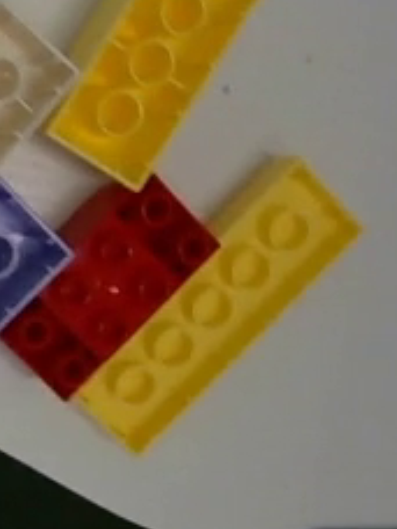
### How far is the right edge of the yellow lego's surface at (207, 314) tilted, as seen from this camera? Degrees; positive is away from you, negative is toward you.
31

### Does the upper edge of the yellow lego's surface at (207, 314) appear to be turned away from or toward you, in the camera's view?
Toward me.

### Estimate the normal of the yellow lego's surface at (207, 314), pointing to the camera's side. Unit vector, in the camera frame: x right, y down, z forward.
[0.51, 0.14, -0.85]

